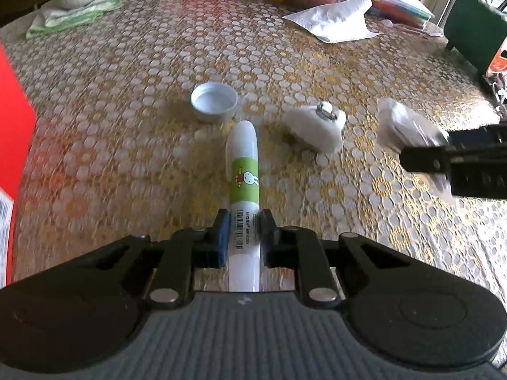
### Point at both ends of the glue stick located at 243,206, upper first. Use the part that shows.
240,120 and 246,291

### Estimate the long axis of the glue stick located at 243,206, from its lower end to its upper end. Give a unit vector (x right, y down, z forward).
x=-0.05, y=-0.83, z=0.56

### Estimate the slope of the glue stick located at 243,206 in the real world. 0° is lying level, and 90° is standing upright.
6 degrees

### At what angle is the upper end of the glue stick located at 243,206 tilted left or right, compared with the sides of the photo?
2 degrees left

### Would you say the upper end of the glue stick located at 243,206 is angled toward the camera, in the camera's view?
No

